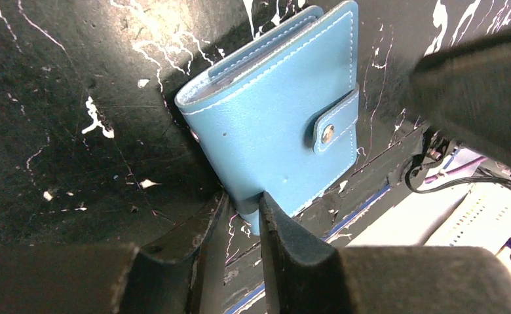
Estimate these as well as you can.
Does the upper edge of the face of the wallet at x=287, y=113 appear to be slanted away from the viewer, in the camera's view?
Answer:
no
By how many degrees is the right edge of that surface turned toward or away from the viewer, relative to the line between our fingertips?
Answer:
away from the viewer by 33 degrees
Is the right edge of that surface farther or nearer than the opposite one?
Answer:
farther
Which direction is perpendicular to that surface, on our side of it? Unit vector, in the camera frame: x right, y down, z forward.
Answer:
(0.57, 0.53, -0.63)
